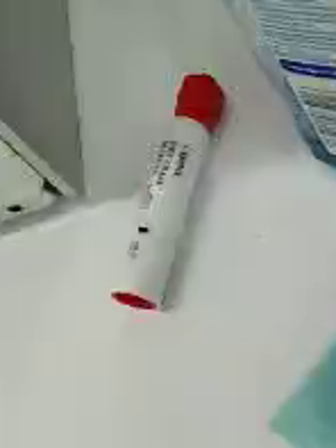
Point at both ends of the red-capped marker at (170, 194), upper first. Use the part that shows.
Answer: (209, 76) and (134, 307)
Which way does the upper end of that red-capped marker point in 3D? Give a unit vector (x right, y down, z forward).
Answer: (0.29, -0.84, 0.45)
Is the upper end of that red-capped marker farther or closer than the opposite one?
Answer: farther
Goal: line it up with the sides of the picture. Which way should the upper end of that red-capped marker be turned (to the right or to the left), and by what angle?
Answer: turn it to the left by 18°
